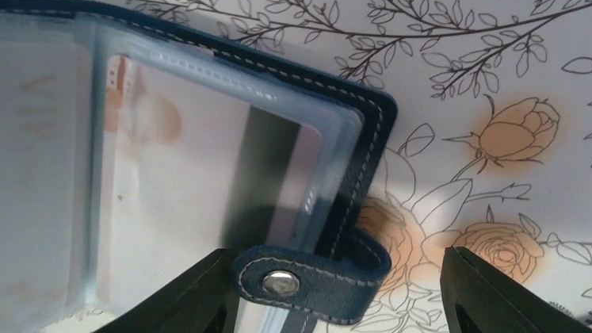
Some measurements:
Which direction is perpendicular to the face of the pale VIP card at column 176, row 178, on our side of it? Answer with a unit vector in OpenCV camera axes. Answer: [-0.27, 0.38, -0.88]
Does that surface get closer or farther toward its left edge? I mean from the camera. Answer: Farther
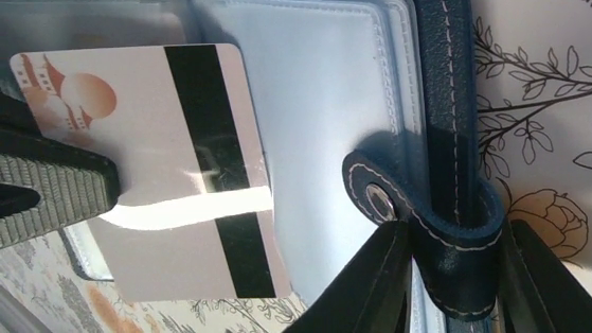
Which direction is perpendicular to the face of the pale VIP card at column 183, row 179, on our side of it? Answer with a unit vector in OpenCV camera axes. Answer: [-0.25, 0.55, -0.79]
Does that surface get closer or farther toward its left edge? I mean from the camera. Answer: Farther
